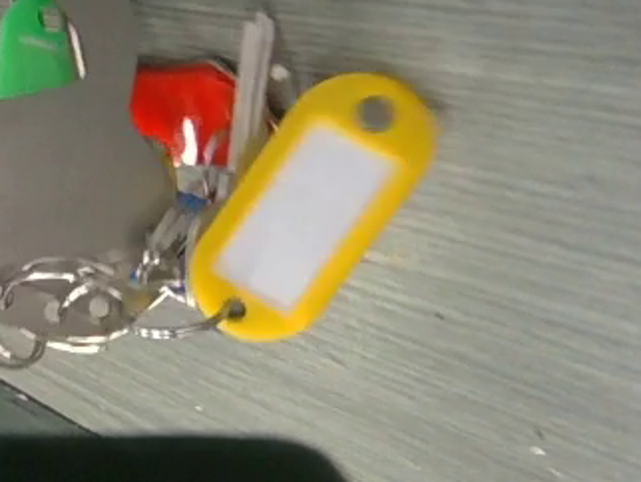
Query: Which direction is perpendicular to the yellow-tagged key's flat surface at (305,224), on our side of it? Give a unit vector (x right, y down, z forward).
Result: x=0.23, y=0.19, z=-0.95
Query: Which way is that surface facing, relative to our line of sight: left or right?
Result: right
